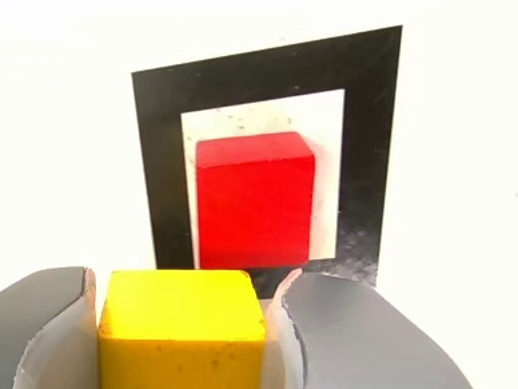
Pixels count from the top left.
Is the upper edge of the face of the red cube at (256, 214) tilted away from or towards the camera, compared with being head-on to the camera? Towards.
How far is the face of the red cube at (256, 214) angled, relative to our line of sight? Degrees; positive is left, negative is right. -7
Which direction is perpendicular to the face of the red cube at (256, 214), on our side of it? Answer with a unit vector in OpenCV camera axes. (0.12, 0.27, -0.95)
